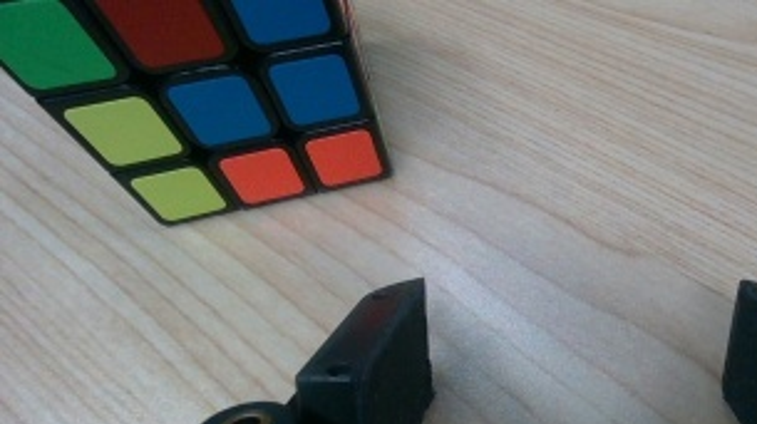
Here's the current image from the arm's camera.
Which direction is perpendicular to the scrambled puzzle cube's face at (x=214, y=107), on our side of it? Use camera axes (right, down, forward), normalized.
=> (0.11, 0.73, -0.68)
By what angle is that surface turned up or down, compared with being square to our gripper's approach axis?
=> down by 41°
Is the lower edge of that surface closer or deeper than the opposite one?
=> deeper
